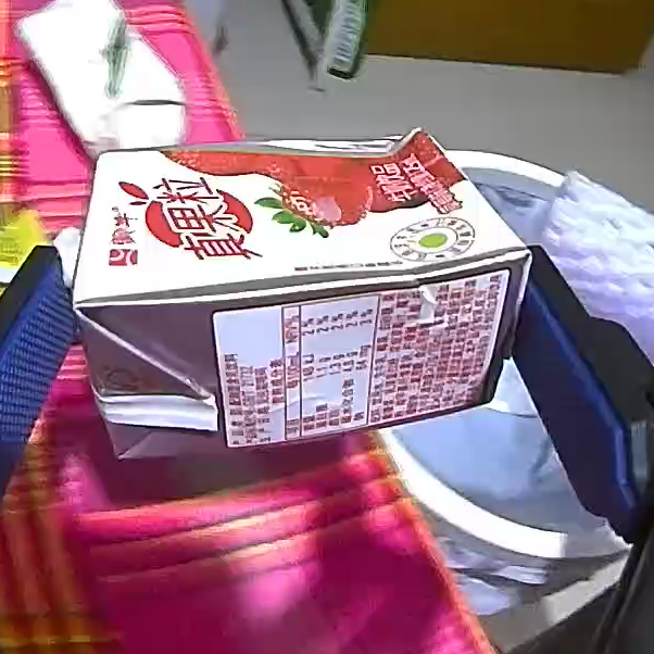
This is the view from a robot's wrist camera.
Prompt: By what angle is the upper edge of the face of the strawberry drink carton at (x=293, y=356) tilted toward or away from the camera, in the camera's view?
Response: toward by 42 degrees

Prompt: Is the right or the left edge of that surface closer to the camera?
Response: left

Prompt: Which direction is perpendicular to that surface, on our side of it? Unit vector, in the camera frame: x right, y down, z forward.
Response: (0.17, 0.63, -0.76)

